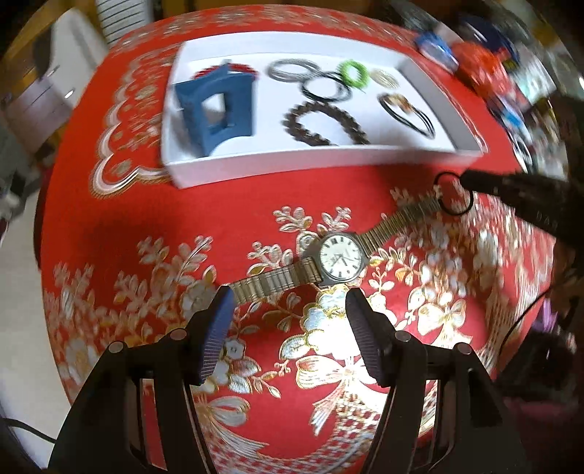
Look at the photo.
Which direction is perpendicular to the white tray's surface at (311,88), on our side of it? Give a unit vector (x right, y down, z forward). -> x=0.16, y=-0.29, z=-0.94
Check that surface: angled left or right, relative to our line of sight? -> right
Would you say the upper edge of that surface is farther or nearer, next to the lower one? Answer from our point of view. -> farther
